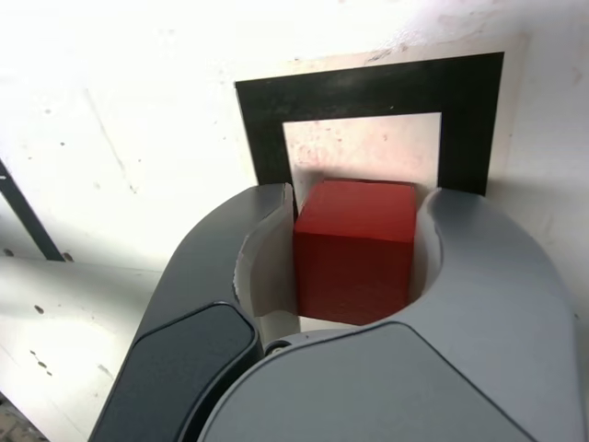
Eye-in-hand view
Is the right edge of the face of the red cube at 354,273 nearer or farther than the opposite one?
Nearer.

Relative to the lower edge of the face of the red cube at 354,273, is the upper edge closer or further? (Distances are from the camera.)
Closer.

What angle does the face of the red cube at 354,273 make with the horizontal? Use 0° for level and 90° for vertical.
9°.

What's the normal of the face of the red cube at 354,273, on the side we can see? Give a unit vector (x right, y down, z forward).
(-0.29, 0.41, -0.86)

